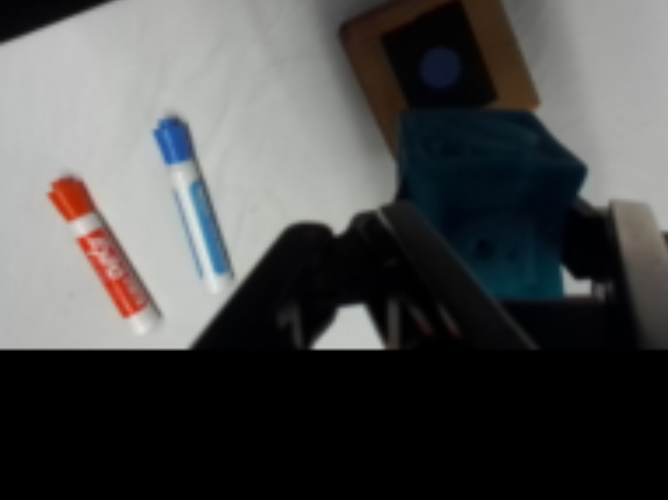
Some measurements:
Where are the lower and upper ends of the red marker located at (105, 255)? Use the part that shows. (150, 329) and (59, 179)
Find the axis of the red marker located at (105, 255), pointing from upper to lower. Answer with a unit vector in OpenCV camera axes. [0.46, 0.84, 0.30]
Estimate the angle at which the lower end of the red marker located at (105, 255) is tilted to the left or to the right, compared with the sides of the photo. 31 degrees to the right.
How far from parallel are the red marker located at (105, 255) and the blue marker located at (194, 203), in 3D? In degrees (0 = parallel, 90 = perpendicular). 13 degrees.
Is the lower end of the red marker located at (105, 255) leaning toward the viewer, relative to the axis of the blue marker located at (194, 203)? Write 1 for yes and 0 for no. 1
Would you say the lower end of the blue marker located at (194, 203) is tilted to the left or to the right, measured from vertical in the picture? To the right.
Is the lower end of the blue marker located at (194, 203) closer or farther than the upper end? Farther.
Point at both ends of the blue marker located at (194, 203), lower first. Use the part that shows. (221, 290) and (167, 116)
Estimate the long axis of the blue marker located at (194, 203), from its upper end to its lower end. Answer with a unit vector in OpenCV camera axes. [0.25, 0.89, 0.38]
